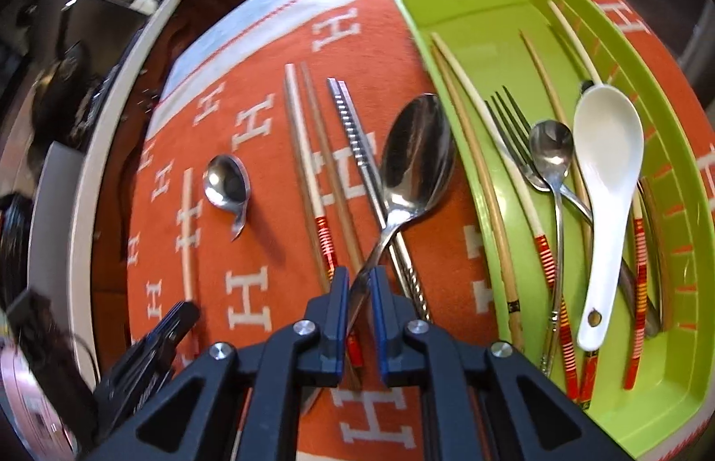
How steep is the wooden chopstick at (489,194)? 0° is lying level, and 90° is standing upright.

1°

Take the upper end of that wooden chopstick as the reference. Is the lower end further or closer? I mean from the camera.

Closer

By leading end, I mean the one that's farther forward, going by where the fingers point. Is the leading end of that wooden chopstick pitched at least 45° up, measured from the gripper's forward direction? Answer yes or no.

Yes

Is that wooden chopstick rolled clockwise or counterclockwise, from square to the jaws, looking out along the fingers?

Counterclockwise

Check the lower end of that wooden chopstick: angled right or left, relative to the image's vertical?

Right

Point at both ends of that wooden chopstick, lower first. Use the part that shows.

(519,350) and (431,45)

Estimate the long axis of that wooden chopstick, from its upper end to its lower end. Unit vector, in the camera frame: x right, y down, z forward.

[0.12, 0.96, -0.25]

